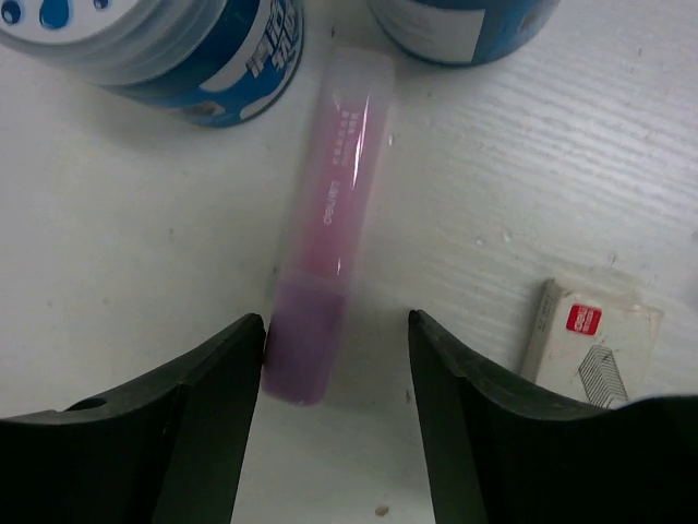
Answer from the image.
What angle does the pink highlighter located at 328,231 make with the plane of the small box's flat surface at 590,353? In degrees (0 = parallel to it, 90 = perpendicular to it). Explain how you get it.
Ends: upper 365,50; lower 293,403
Axis, lower to upper (right, down, forward): (0.20, -0.98, -0.03)
Other normal: (-0.16, 0.12, -0.98)
Result: 7 degrees
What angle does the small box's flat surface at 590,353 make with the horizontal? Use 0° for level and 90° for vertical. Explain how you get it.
Normal (right, down, forward): (-0.16, 0.12, -0.98)
Up: (-0.17, 0.11, -0.98)
Result: 1 degree
